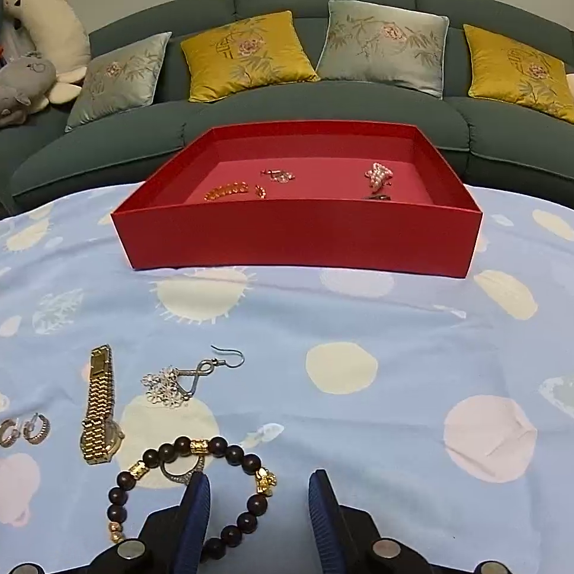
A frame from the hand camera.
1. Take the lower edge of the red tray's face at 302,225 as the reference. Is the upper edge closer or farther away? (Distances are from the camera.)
Closer.
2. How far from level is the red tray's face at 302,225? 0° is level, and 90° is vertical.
89 degrees.
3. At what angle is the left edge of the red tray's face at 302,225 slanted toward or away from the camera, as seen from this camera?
Away by 7 degrees.
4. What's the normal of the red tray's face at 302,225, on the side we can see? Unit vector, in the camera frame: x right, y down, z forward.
x=-0.14, y=0.63, z=-0.77
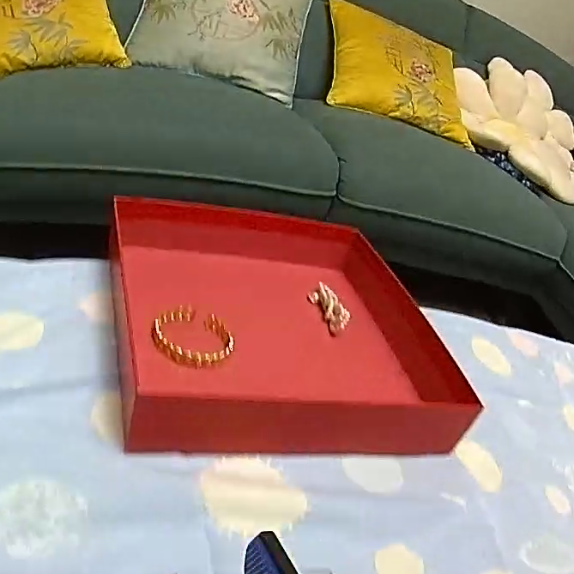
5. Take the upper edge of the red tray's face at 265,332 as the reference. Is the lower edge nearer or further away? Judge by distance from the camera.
Nearer.
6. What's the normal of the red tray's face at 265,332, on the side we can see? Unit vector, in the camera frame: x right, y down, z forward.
x=0.30, y=-0.82, z=-0.49
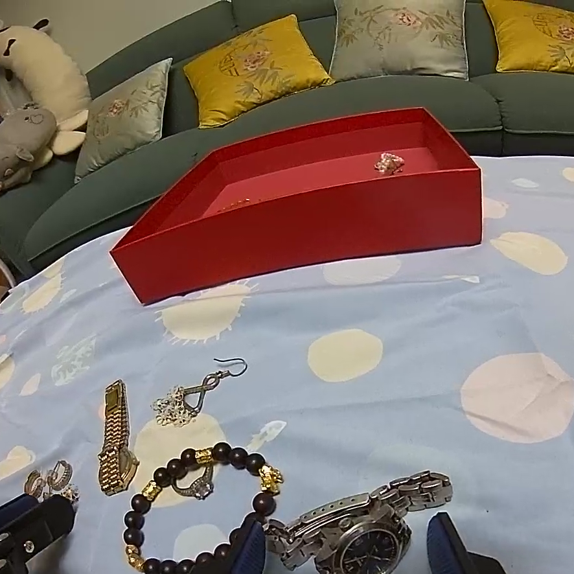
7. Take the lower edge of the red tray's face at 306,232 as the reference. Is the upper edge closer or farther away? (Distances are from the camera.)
Closer.
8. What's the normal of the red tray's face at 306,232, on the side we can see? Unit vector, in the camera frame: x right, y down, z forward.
x=-0.13, y=0.60, z=-0.79
